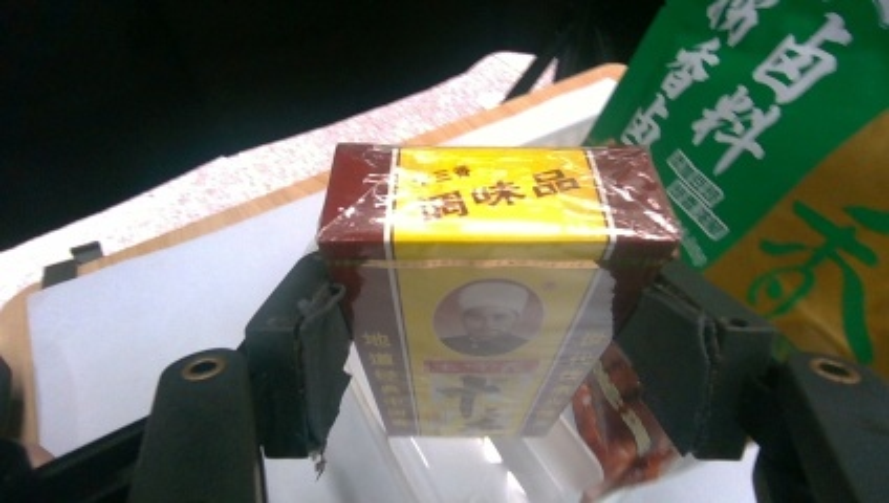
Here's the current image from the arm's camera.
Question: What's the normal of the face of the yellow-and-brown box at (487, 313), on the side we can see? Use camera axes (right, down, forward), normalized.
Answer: (0.00, 0.76, -0.65)

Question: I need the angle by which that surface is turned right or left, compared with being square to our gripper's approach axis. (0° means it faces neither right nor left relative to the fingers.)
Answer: 0°

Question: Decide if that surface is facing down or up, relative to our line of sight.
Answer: down

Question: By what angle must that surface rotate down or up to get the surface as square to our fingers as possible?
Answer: turn it 32° up

